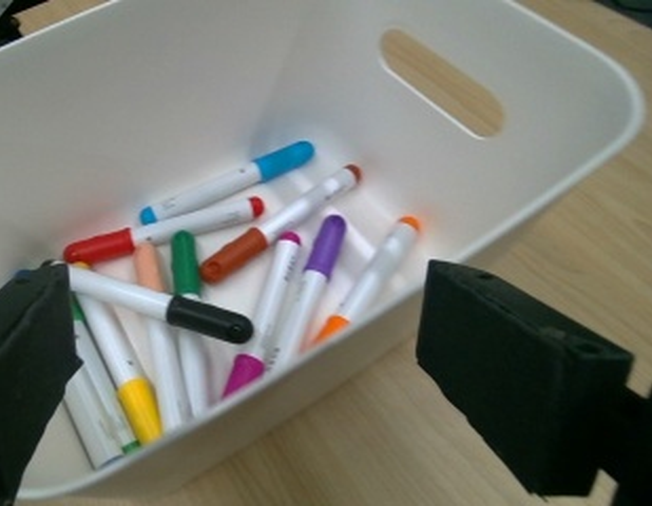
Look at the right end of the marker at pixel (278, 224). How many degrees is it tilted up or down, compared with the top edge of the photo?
35 deg up.
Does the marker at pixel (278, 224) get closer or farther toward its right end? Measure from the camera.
Farther.
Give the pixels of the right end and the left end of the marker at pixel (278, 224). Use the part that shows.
(358, 168) and (202, 277)
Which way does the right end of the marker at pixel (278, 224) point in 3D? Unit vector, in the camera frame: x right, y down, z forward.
x=0.69, y=-0.54, z=0.48
